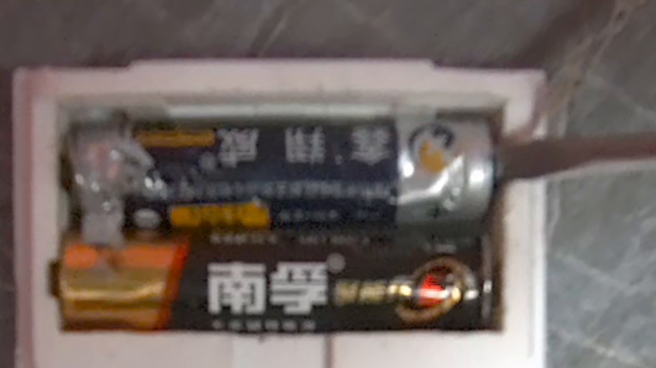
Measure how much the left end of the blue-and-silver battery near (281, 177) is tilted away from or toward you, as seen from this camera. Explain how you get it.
Ends: left (66, 177); right (496, 177)
Axis, right to left (right, down, forward): [-1.00, -0.01, -0.08]
Result: toward by 1°

